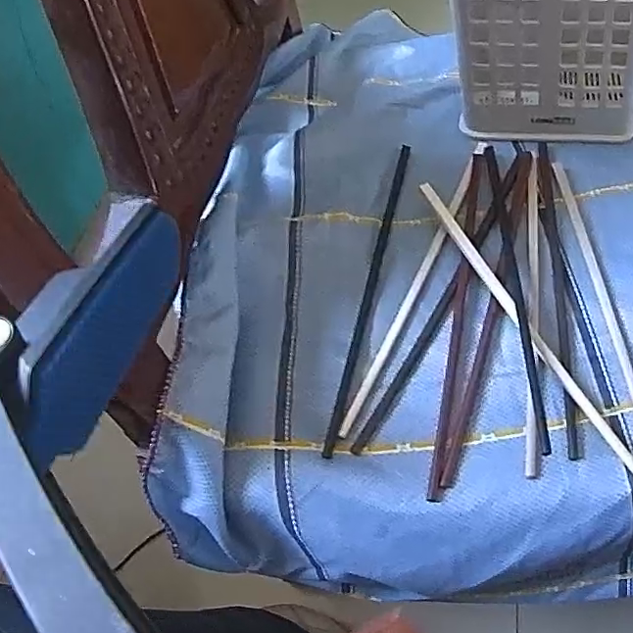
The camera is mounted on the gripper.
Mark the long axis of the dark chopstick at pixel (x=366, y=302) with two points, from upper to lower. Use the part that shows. (x=406, y=144) and (x=326, y=458)
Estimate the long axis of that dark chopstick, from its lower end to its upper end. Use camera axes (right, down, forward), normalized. [0.26, -0.82, 0.51]
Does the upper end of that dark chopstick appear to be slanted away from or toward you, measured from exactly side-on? Away from me.
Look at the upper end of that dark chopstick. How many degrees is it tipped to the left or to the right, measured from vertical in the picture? To the right by 14 deg.
